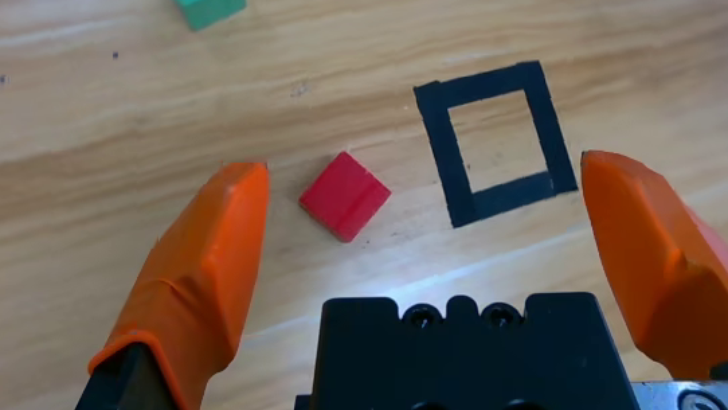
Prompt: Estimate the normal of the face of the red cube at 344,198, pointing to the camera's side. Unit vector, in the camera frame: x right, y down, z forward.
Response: x=0.09, y=-0.07, z=-0.99

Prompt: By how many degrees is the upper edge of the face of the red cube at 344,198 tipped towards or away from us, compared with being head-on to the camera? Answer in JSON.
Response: {"direction": "away", "degrees": 5}

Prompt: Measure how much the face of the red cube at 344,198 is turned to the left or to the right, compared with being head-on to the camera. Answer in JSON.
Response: {"direction": "right", "degrees": 3}

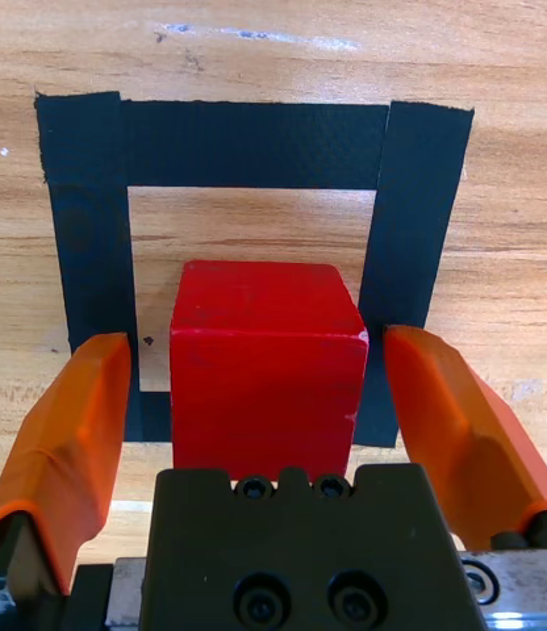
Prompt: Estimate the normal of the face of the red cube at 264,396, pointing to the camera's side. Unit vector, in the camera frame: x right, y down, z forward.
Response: x=0.06, y=0.46, z=-0.89

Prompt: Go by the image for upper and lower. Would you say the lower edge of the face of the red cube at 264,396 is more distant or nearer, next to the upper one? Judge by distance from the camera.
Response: More distant

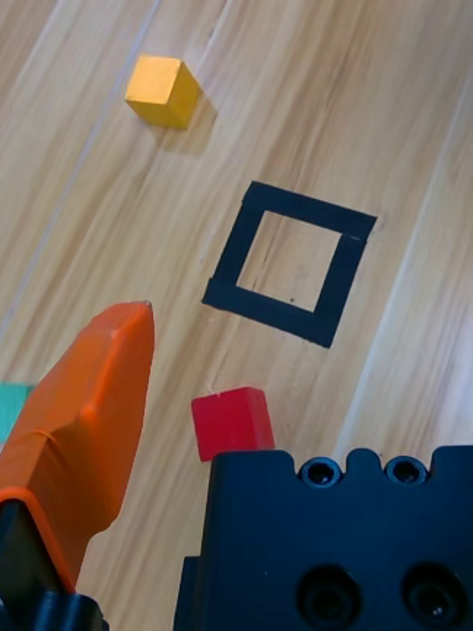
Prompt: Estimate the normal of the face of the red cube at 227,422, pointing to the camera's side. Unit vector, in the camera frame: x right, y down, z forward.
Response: x=-0.32, y=-0.17, z=-0.93

